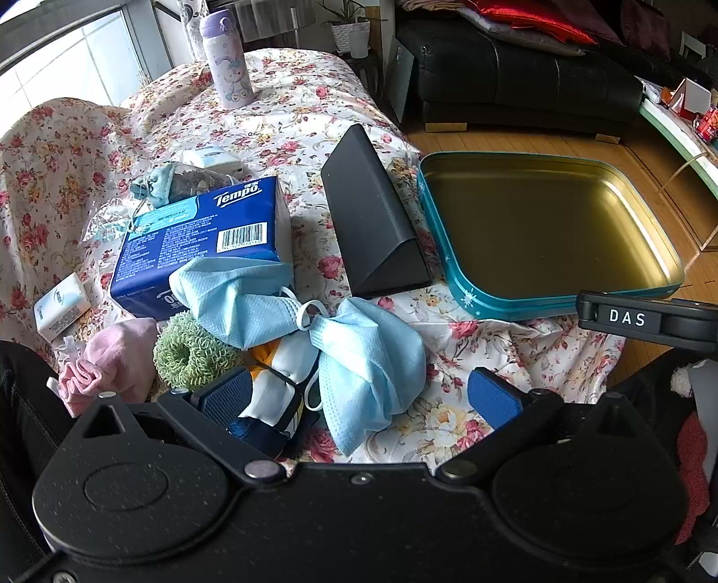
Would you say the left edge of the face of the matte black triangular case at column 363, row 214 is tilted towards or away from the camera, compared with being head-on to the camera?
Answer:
away
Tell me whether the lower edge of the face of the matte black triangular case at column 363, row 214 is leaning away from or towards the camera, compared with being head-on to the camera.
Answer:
towards
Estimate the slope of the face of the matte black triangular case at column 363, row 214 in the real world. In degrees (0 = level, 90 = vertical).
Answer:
53 degrees
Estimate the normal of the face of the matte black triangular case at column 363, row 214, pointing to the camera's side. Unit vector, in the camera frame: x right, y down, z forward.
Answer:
(-0.81, -0.15, -0.57)
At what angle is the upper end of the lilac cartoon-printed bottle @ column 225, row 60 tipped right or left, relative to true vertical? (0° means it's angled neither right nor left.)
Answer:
left by 1 degree
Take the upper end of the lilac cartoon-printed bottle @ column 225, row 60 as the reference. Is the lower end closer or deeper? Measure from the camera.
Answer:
deeper
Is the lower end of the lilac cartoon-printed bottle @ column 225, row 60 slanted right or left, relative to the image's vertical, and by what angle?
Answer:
right by 15 degrees
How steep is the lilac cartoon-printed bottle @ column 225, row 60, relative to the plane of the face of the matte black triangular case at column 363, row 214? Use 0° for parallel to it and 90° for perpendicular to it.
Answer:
38 degrees
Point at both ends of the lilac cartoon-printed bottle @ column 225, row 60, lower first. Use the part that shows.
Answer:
column 239, row 108 and column 212, row 12
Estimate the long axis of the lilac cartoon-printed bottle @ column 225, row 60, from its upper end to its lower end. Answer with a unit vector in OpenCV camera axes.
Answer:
(0.07, 0.55, 0.83)
